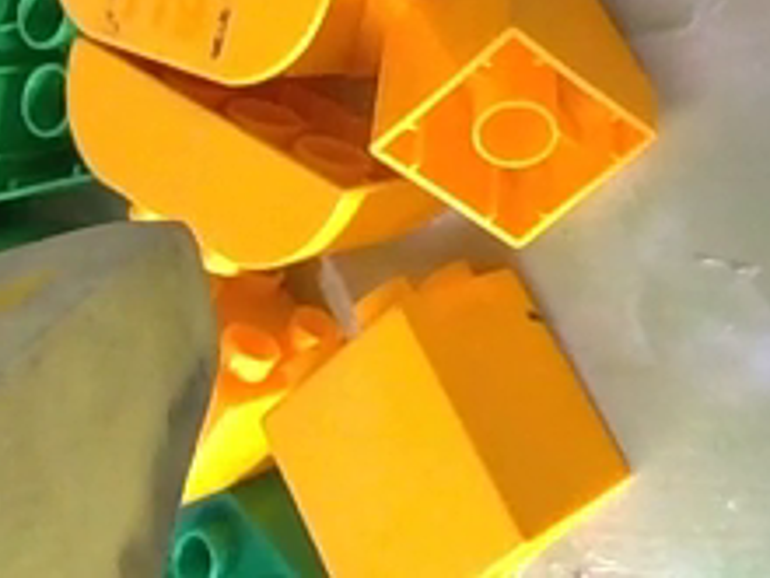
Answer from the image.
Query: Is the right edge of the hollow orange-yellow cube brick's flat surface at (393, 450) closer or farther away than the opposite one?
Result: closer
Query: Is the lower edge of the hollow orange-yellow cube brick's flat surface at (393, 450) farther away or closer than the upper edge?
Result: farther away
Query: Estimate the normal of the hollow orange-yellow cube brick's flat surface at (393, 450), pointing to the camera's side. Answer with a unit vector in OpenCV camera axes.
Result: (-0.59, 0.15, -0.79)
